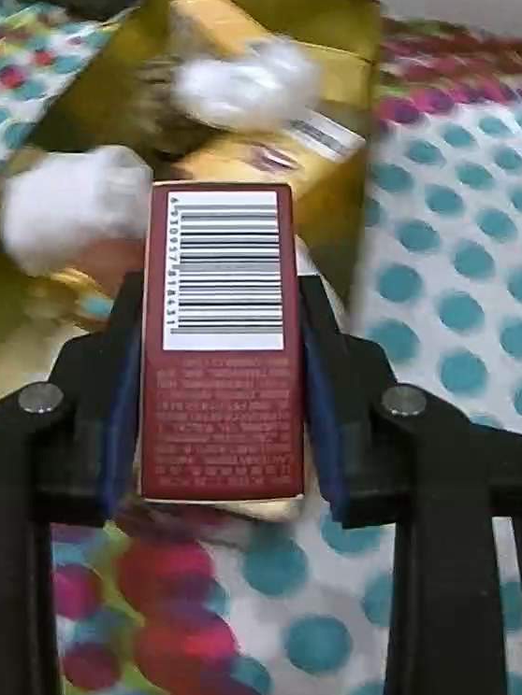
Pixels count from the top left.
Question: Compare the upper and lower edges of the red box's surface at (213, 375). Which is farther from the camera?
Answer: Upper.

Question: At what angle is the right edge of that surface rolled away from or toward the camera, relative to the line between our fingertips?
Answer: 0°.

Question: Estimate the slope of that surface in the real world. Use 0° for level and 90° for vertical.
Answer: 18°.

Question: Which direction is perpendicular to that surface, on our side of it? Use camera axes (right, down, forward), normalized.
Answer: x=0.09, y=-0.19, z=-0.98

